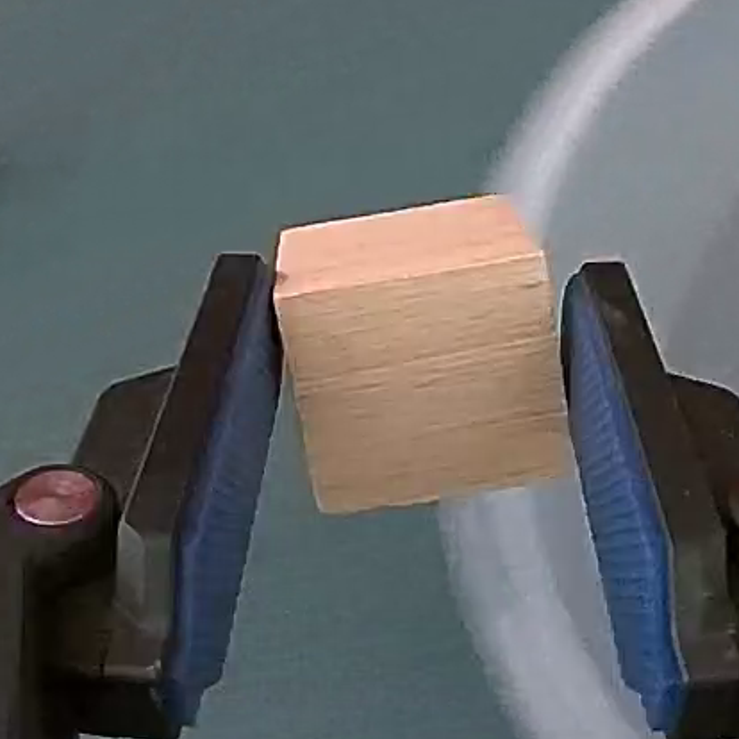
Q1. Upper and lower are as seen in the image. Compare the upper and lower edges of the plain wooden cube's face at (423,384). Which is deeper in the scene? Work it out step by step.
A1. Normal (right, down, forward): (0.00, 0.48, -0.88)
Result: Lower

